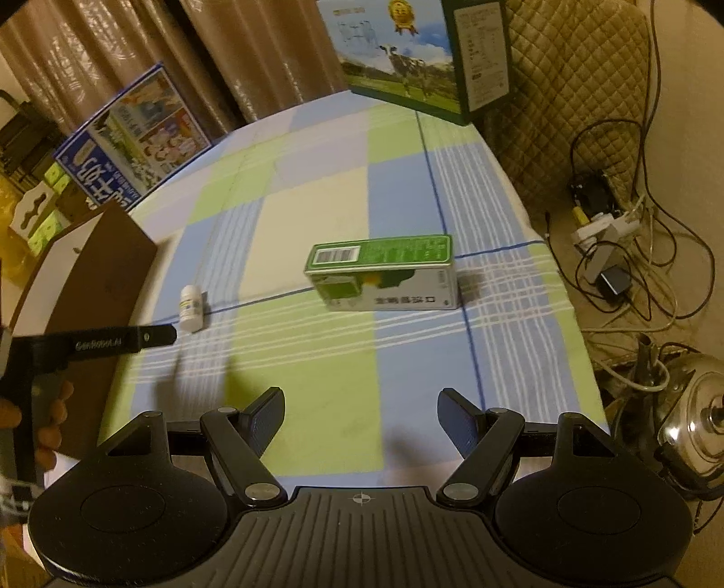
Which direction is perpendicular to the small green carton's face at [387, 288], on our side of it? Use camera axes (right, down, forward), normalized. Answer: [-0.19, 0.78, -0.60]
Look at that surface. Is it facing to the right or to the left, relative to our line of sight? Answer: To the left
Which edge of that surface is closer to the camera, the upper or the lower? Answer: The upper edge
